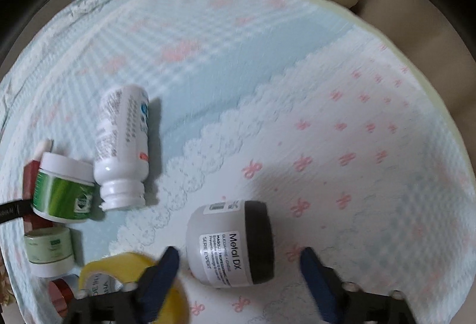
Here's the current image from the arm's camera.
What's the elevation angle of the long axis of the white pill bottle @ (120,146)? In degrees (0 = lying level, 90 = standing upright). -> 5°
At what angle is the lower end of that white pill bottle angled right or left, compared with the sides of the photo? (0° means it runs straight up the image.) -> 2° left
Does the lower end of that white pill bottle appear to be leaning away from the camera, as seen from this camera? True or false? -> false
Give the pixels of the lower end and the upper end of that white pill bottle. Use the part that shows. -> (123,209) and (127,84)
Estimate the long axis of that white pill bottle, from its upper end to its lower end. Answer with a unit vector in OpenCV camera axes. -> x=0.11, y=0.98, z=-0.19
